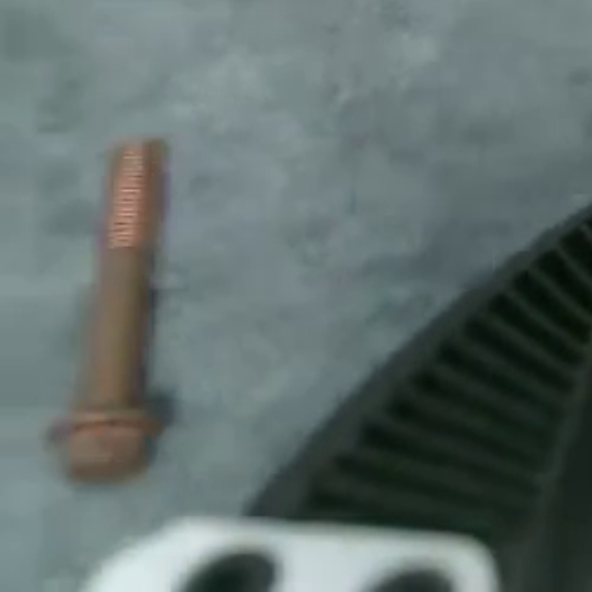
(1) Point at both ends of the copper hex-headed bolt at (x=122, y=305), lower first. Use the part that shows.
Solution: (x=104, y=480) and (x=141, y=140)
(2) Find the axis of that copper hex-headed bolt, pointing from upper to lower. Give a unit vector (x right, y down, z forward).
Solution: (0.03, 0.89, -0.46)
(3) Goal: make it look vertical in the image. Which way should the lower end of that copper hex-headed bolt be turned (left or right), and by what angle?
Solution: turn it 6 degrees right
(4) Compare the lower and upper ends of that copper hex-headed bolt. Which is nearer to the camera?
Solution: lower
